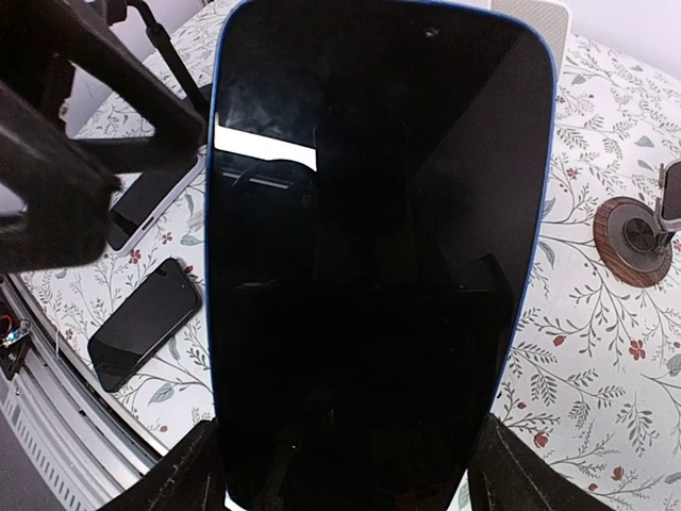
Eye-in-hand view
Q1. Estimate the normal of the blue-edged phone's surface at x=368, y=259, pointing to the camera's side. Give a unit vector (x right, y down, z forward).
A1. (-0.06, 0.26, -0.96)

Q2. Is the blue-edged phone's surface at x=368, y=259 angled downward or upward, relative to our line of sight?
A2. down

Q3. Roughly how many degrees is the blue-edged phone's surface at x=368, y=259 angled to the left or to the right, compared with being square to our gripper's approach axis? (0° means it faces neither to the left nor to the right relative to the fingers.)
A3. left by 3 deg

